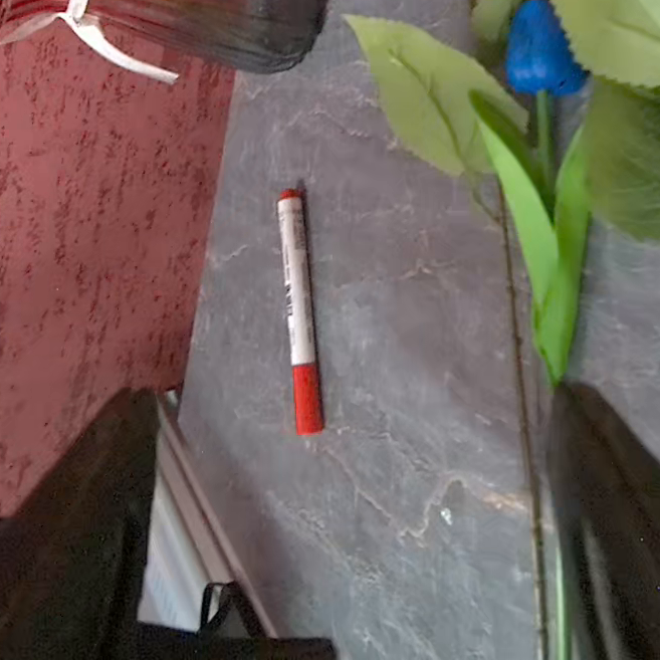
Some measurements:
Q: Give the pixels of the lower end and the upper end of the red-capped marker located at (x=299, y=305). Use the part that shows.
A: (x=310, y=434) and (x=289, y=189)
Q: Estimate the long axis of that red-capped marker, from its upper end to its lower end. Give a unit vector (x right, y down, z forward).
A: [0.12, 0.99, -0.05]
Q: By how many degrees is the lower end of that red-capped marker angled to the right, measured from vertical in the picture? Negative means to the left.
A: 5
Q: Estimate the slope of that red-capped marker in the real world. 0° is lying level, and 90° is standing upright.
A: 1 deg
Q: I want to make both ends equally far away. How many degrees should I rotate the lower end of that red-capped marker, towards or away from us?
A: Turn it 5 deg away from us
